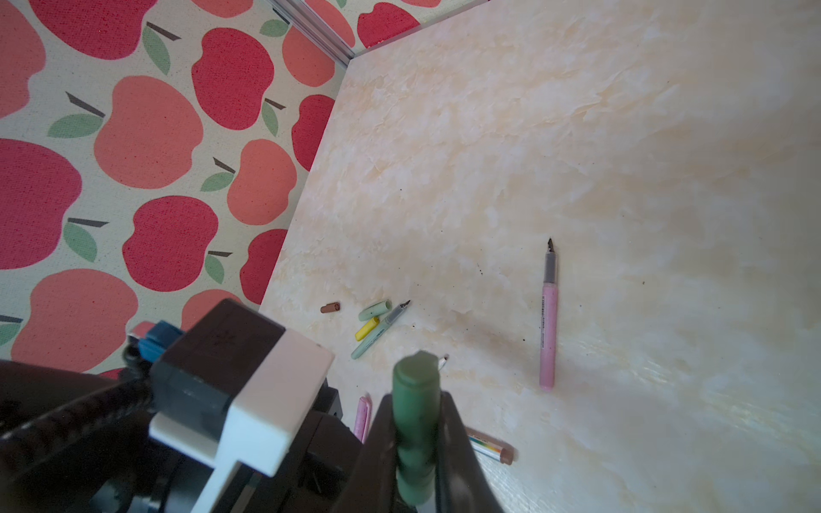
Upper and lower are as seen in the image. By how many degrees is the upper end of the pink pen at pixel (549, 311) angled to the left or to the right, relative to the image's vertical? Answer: right by 2 degrees
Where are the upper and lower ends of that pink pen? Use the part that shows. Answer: (551, 238) and (547, 391)
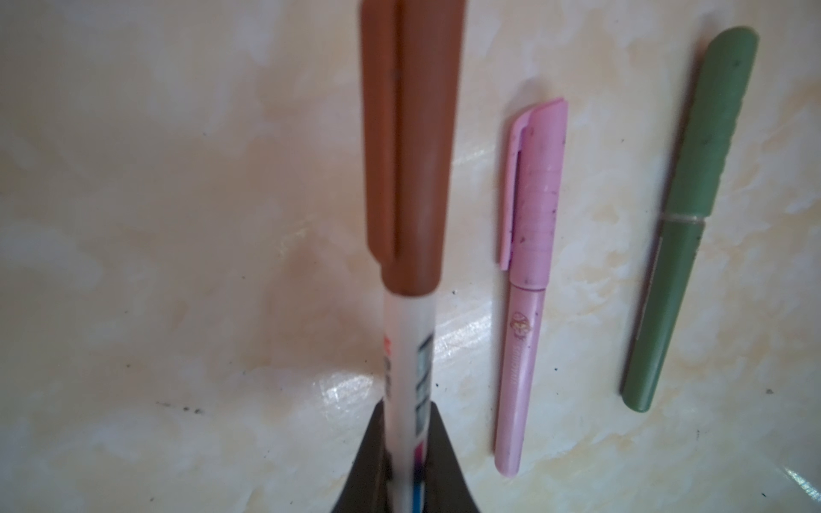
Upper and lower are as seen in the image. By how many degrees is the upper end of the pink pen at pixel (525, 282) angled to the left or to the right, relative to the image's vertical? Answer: right by 5 degrees
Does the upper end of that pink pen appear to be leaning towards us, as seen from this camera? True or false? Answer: true
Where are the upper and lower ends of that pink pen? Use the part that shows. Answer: (541, 100) and (507, 476)
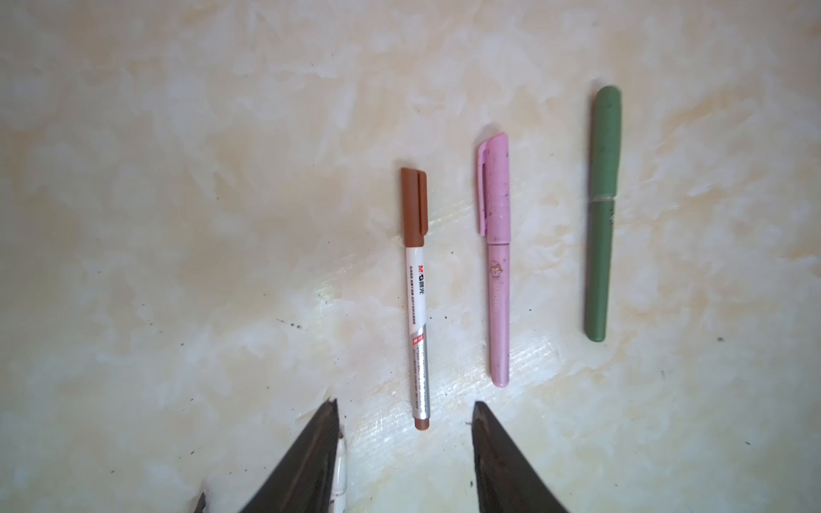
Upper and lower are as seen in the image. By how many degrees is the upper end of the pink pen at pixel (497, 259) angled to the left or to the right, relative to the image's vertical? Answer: left by 2 degrees
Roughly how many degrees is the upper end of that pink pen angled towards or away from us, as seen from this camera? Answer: towards by 8 degrees
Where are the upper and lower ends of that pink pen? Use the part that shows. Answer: (492, 134) and (502, 387)
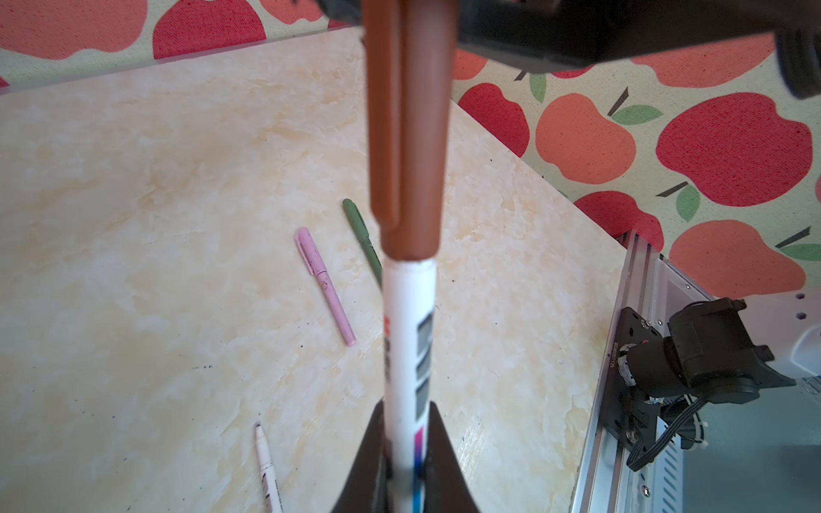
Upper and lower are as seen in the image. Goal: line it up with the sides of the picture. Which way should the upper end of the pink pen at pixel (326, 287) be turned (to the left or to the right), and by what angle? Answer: turn it right by 25 degrees
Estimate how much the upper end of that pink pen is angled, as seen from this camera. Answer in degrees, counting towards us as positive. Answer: -18
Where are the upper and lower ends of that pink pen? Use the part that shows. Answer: (299, 228) and (353, 345)
